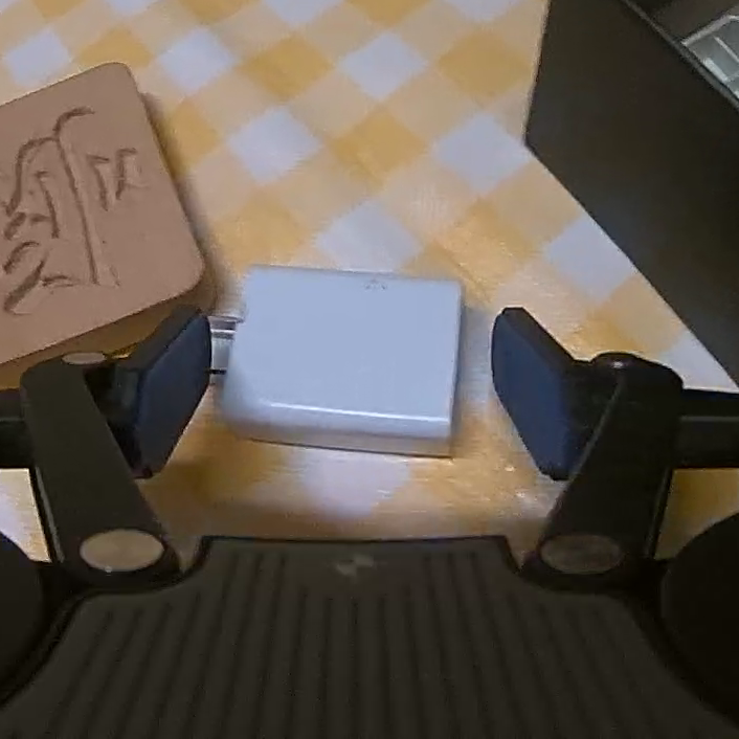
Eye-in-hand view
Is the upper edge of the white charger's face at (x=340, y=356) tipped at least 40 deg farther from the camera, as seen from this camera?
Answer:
no
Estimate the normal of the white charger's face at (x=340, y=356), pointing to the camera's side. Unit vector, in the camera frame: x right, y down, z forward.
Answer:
[-0.06, -0.29, -0.96]
